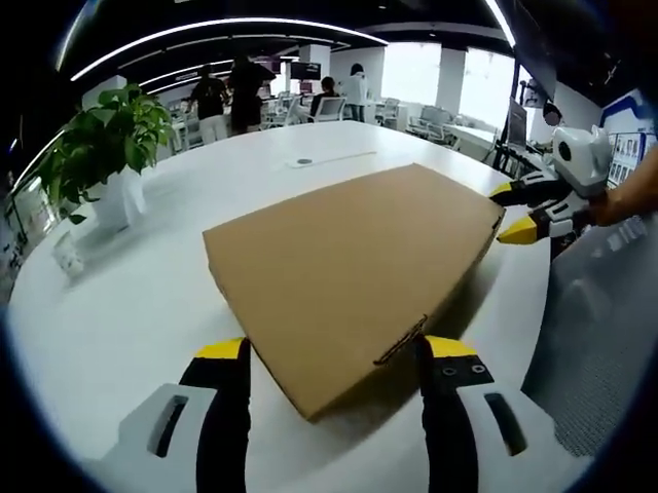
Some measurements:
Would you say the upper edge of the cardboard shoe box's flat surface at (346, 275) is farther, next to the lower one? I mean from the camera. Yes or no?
Yes.
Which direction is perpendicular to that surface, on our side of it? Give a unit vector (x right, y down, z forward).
[0.05, -0.73, -0.68]
